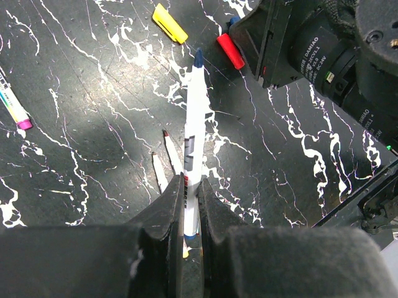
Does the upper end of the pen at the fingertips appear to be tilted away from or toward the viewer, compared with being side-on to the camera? toward
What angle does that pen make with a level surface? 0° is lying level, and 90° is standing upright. 26°
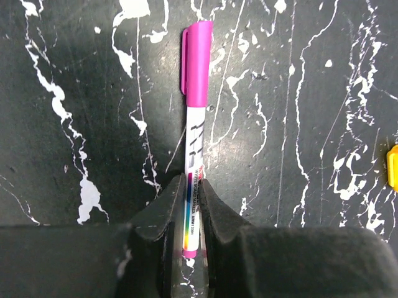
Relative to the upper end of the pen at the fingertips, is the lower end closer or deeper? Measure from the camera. deeper
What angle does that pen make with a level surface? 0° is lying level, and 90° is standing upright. 1°
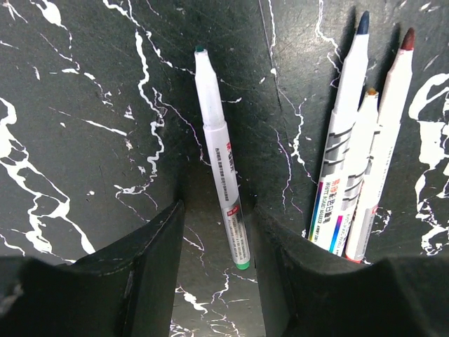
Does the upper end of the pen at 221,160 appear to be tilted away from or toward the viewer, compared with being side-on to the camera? toward
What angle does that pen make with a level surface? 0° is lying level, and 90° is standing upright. 3°
